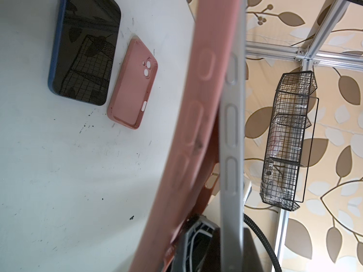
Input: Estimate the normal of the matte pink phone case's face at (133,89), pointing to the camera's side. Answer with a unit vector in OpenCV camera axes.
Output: (0.89, 0.17, -0.42)
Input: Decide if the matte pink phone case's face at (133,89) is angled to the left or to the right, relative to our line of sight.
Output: right
